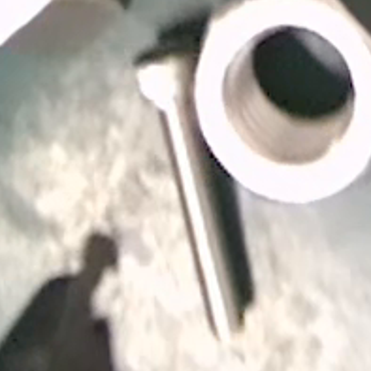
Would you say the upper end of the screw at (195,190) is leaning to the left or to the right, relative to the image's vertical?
left
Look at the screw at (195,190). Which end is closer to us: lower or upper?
upper
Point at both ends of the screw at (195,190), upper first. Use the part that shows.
(159,52) and (233,337)
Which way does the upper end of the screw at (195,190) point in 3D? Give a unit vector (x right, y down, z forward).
[-0.28, -0.86, -0.42]
